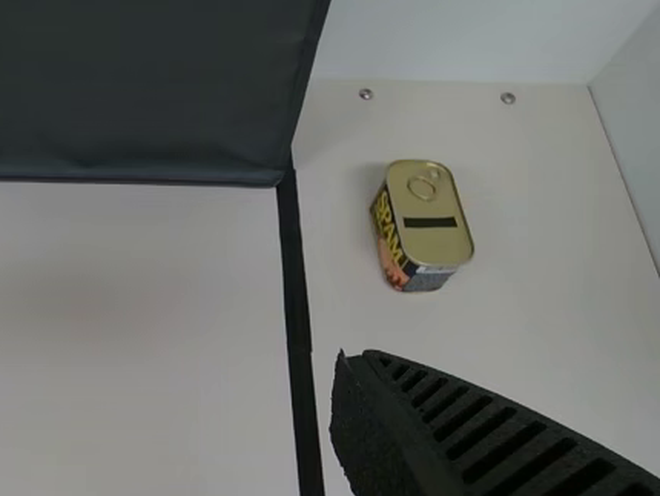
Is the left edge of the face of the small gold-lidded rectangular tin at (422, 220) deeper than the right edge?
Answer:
no
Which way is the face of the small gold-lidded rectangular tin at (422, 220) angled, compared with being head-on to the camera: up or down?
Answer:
up
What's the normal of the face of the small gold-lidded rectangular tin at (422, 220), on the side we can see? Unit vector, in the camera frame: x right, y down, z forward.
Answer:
[0.23, -0.54, -0.81]
